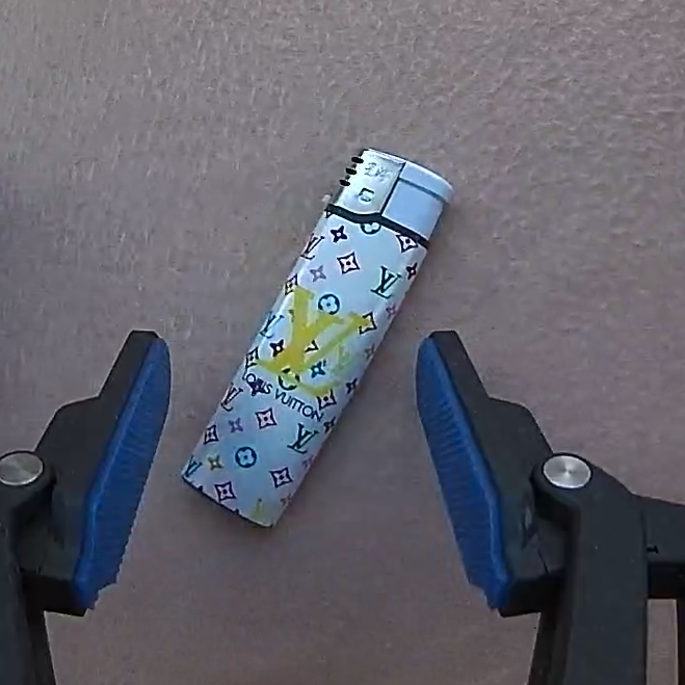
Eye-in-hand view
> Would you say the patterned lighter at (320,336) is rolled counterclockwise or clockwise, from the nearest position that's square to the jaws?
clockwise
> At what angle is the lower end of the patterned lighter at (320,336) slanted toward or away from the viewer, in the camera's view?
away from the viewer by 3°
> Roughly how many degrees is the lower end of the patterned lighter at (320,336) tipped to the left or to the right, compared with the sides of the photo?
to the left by 29°
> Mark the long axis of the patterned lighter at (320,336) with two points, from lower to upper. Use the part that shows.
(220,507) and (414,162)
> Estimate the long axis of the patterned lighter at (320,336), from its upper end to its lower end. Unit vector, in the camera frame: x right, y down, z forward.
x=-0.48, y=0.88, z=0.04
